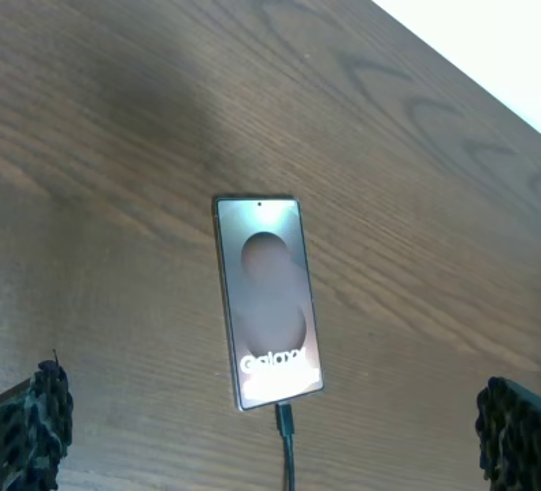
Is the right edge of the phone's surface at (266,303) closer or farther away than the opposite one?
Farther away.
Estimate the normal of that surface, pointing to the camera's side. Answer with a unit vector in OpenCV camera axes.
x=0.45, y=-0.17, z=-0.87
